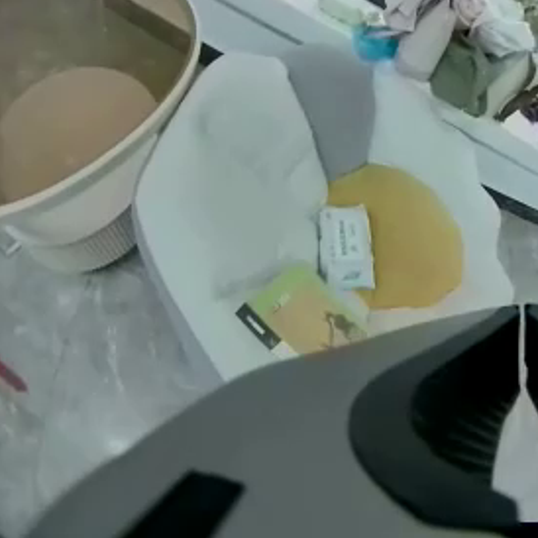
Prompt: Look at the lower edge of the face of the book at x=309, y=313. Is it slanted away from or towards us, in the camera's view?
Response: towards us

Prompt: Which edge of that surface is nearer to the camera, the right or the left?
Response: the left edge

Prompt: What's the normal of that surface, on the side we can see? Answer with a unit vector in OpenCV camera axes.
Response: x=0.53, y=-0.53, z=-0.66

